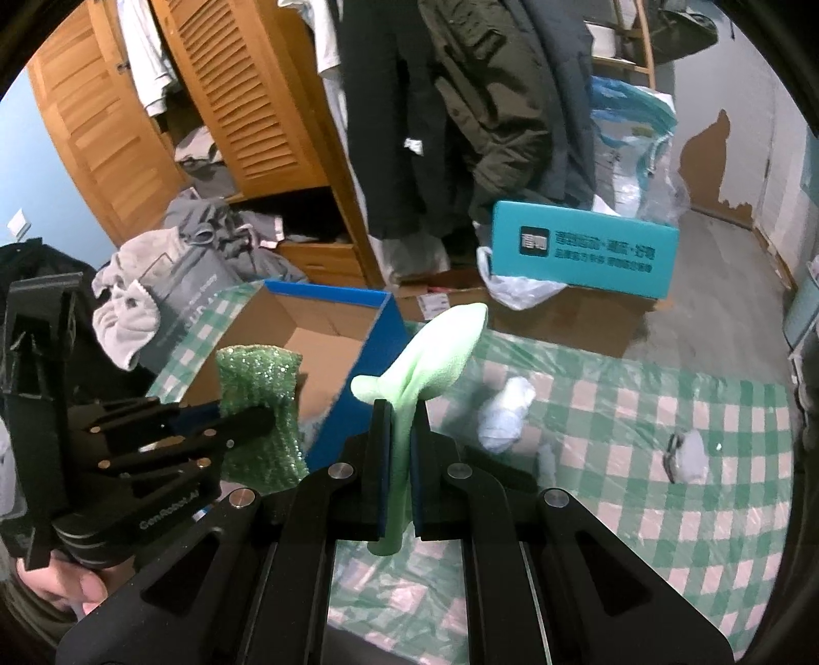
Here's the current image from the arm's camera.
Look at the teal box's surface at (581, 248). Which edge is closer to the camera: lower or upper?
the upper edge
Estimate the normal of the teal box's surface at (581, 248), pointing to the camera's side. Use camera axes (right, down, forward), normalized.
(-0.37, 0.54, -0.76)
